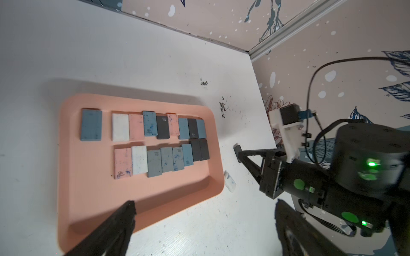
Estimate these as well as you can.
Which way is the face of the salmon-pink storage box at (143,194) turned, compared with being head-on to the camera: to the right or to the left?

right

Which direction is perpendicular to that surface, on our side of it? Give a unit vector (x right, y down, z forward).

[0.64, -0.14, -0.76]

